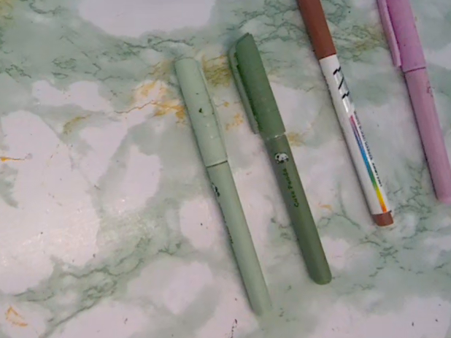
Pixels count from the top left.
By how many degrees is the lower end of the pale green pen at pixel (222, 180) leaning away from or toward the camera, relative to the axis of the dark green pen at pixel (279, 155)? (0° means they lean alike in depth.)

0 degrees.

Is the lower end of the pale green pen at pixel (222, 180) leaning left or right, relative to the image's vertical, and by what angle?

17 degrees right.

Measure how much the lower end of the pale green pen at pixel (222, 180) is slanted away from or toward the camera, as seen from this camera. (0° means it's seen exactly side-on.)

7 degrees away from the camera.

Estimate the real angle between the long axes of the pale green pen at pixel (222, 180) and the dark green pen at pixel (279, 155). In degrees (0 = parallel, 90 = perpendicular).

2 degrees.

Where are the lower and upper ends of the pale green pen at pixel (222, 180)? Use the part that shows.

(263, 315) and (185, 56)

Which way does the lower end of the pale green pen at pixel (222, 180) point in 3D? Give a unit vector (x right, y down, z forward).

(0.29, 0.95, 0.10)

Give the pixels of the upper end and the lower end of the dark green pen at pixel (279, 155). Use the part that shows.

(237, 37) and (325, 283)

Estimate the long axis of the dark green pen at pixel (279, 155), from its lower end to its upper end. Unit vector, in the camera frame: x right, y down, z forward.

(-0.33, -0.94, -0.10)

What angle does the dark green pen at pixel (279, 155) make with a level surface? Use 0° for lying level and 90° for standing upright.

1 degree.

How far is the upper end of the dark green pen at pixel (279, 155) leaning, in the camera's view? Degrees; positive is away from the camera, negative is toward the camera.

-6

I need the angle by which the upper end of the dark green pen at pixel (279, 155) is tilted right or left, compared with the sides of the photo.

20 degrees left.

